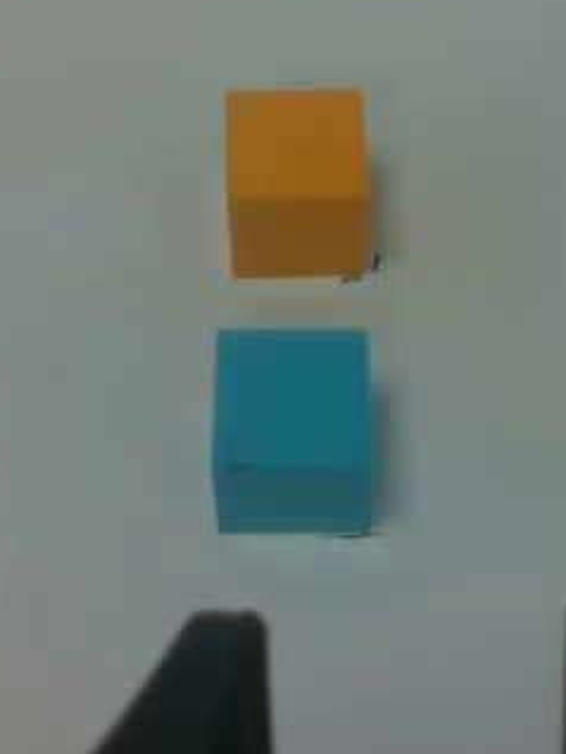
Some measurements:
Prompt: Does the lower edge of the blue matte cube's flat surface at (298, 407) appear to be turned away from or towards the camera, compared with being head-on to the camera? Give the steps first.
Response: Normal (right, down, forward): x=-0.01, y=-0.51, z=-0.86
Result: towards

